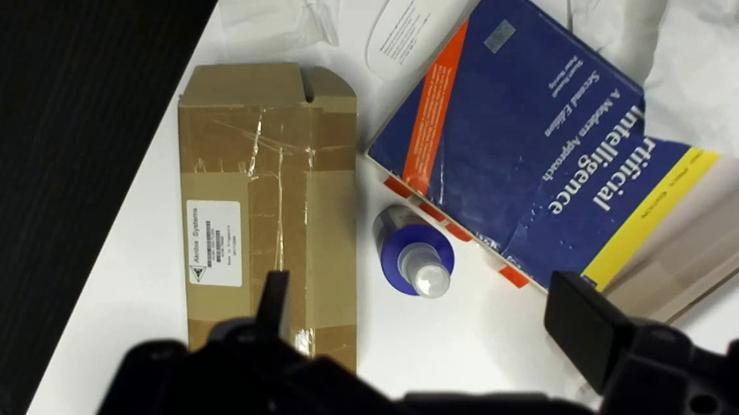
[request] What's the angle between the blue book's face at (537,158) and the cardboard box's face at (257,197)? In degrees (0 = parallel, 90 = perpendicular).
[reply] 6 deg
